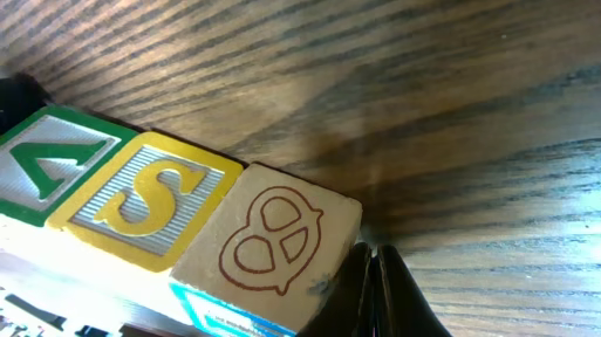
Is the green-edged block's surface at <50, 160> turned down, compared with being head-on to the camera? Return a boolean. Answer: false
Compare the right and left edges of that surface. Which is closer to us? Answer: right
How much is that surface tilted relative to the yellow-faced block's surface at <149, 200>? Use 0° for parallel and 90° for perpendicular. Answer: 2°
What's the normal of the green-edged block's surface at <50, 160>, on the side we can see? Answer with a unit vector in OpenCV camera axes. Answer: (-0.10, -0.52, -0.85)
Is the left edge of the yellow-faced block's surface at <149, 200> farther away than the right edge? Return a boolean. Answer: true
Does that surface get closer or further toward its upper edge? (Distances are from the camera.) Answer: further
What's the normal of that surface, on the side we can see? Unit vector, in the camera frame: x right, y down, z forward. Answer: (-0.12, -0.50, -0.86)
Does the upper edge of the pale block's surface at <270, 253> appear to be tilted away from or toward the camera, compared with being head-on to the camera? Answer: away
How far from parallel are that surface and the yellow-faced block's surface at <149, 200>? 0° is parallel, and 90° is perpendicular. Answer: 2°
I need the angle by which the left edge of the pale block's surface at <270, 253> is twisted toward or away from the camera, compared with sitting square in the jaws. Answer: toward by 4°
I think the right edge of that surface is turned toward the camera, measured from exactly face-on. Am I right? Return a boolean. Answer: true
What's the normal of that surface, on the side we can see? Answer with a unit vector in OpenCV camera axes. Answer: (-0.09, -0.49, -0.87)
